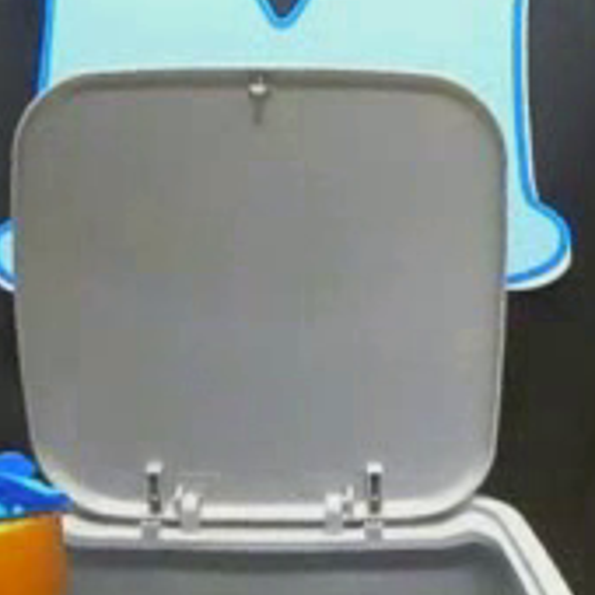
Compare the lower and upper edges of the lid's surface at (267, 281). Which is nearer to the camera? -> Upper
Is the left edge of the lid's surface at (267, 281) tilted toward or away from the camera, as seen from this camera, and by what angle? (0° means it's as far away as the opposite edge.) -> 3° away
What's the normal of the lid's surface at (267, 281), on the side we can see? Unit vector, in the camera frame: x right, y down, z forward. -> [-0.02, 0.27, -0.96]
